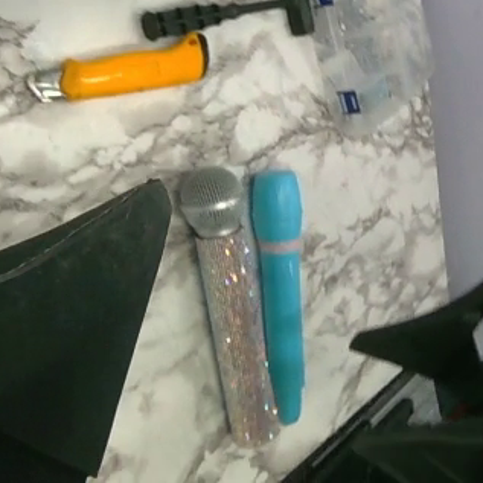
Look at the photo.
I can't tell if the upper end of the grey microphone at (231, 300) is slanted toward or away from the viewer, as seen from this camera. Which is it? Toward the viewer.
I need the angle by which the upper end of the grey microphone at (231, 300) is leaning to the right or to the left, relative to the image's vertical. To the left by 10°.
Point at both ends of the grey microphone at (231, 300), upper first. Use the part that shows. (209, 167) and (256, 446)
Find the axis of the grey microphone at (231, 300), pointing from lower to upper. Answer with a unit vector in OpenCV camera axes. (-0.16, -0.92, -0.35)
